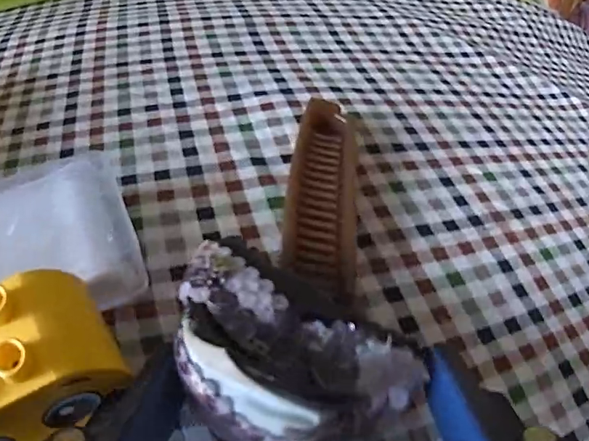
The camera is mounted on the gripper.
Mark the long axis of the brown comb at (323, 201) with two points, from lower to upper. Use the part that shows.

(321, 305) and (324, 97)

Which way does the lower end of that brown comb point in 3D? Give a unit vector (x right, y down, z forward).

(-0.05, 0.78, -0.62)

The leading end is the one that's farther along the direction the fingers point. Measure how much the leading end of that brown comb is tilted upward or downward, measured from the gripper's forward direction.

upward by 38 deg

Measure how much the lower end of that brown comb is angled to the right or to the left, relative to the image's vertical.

to the left by 1 deg

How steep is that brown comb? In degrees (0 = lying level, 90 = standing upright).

3 deg

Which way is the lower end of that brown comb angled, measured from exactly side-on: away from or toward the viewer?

toward the viewer

